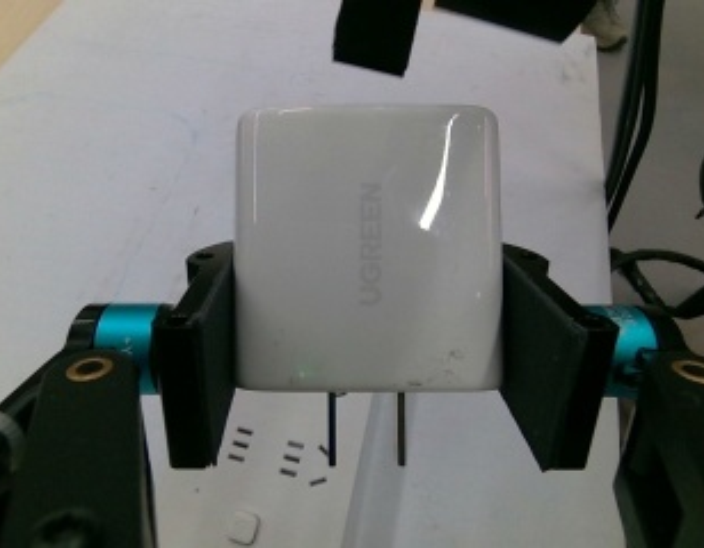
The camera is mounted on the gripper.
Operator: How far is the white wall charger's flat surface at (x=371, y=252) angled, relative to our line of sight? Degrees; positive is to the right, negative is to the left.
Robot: 5
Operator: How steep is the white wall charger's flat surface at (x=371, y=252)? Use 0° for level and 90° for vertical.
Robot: 31°
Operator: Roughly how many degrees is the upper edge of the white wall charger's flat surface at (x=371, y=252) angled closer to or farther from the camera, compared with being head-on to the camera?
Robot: Farther by 3°
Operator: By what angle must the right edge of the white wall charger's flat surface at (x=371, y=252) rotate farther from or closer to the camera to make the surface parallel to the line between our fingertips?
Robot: Turn it farther from the camera by 1°
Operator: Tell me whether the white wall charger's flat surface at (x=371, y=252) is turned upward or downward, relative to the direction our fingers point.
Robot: Up
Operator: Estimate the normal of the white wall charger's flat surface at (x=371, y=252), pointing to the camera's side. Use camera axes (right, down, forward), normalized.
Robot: x=0.04, y=-0.02, z=-1.00
